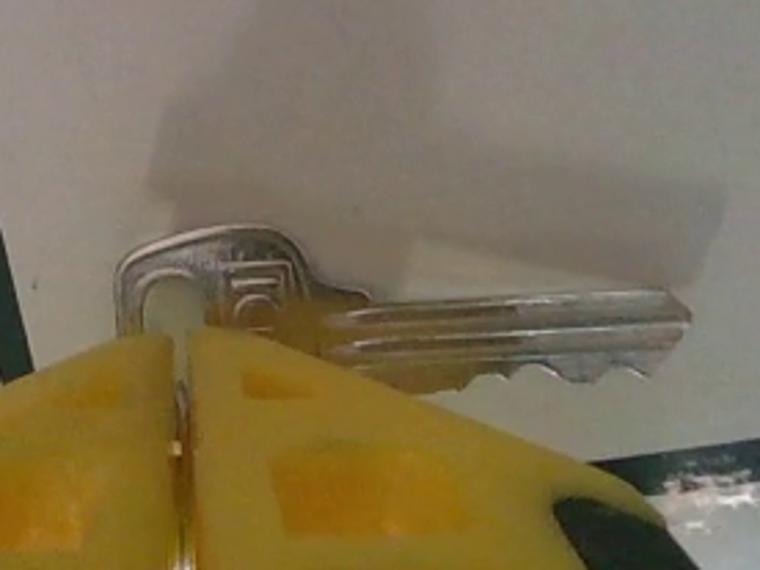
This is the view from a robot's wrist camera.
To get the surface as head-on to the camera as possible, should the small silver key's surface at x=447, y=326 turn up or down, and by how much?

turn it 17° up

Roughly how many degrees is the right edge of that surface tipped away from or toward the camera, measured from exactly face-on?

5° away from the camera

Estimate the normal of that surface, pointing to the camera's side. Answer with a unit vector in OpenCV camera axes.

(0.02, 0.26, -0.96)

